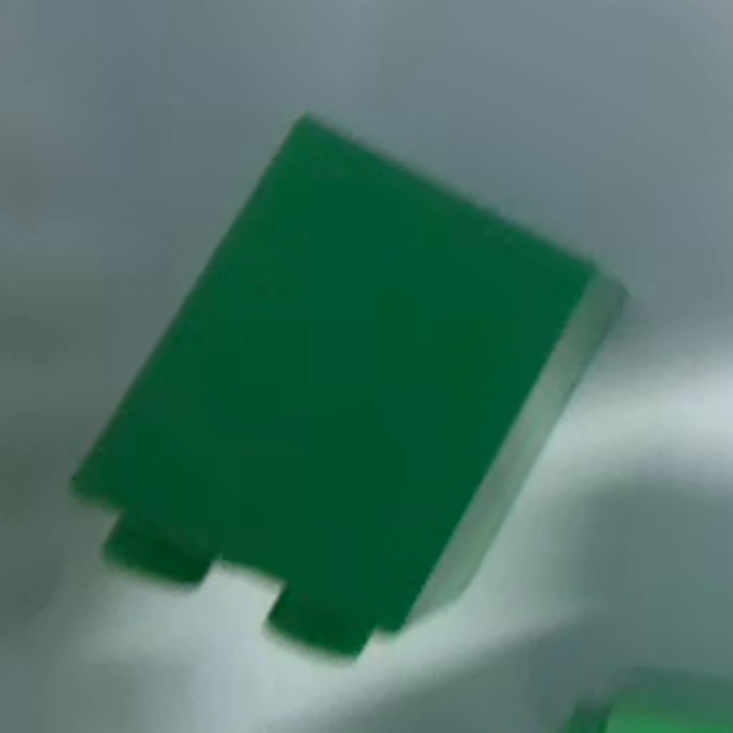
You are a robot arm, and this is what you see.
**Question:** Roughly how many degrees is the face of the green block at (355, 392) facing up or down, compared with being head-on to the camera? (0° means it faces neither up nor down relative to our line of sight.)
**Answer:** 3 deg up

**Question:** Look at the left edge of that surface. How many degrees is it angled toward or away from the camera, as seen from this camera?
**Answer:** 13 deg away from the camera

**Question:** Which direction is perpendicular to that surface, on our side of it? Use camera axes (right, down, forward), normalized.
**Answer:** x=-0.21, y=-0.06, z=-0.98

